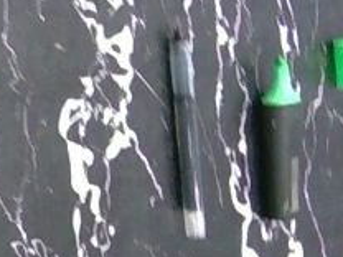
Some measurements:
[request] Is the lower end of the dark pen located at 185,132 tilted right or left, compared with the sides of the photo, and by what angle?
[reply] 4° right
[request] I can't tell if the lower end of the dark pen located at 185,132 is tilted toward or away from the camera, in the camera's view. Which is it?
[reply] Away from the camera
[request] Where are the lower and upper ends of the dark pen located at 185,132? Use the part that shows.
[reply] 192,237 and 178,30
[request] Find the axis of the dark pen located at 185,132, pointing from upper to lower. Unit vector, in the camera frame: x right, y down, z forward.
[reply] (0.04, 0.98, 0.19)
